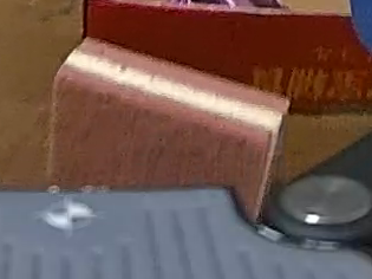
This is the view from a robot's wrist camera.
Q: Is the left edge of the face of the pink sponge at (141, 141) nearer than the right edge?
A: No
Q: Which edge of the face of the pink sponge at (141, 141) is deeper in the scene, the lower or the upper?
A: The lower edge
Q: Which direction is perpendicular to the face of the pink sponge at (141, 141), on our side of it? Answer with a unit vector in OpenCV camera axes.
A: (-0.33, 0.56, -0.76)
